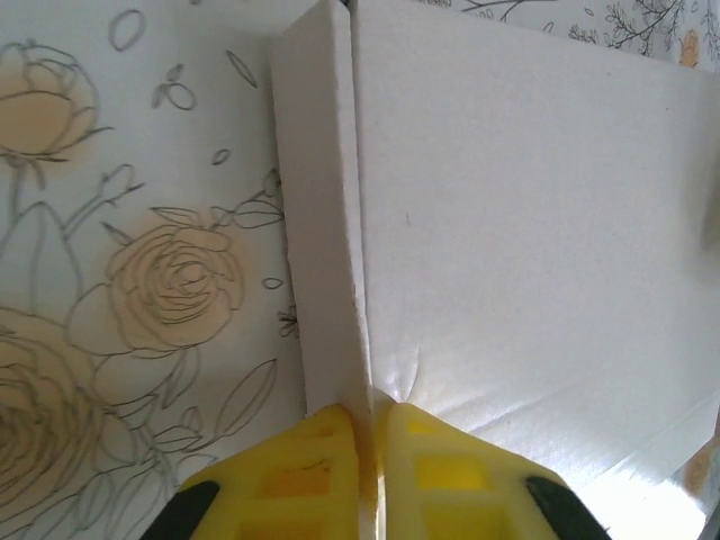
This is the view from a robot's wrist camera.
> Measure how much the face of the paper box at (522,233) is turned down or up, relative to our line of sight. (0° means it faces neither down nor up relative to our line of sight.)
5 degrees down
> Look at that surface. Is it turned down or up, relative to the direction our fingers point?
up
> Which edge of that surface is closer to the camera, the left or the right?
left
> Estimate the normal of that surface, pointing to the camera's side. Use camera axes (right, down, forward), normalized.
x=0.57, y=0.10, z=-0.81
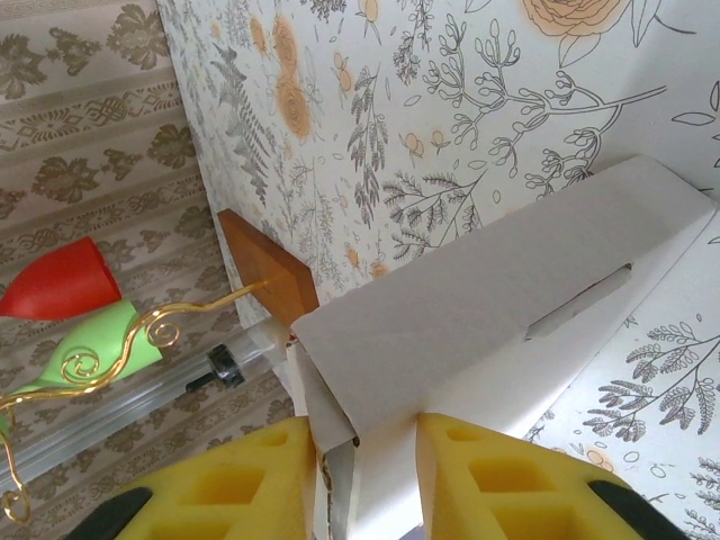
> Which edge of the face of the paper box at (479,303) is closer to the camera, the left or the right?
left
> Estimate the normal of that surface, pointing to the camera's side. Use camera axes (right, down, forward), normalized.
x=0.12, y=-0.55, z=-0.82
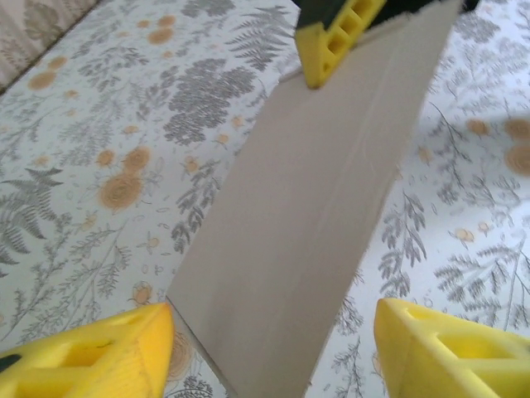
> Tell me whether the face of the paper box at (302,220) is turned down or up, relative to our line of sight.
up
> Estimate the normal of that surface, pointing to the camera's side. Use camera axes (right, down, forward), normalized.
x=-0.73, y=-0.47, z=-0.49
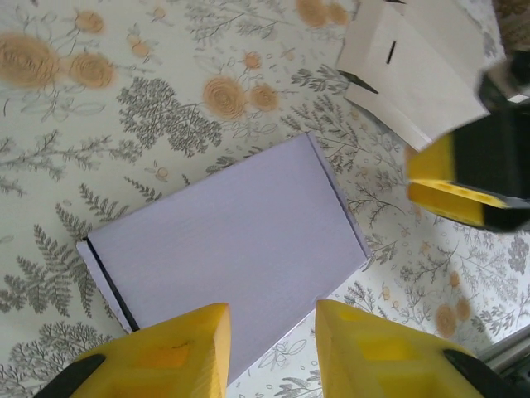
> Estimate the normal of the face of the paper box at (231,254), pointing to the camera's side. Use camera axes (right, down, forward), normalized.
x=0.47, y=-0.19, z=-0.86
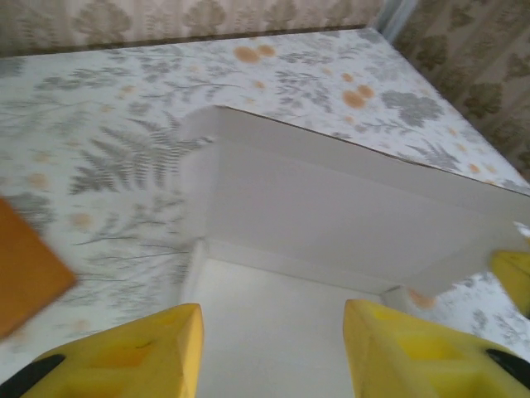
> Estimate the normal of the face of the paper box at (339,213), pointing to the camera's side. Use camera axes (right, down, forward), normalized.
x=-0.15, y=0.81, z=-0.56
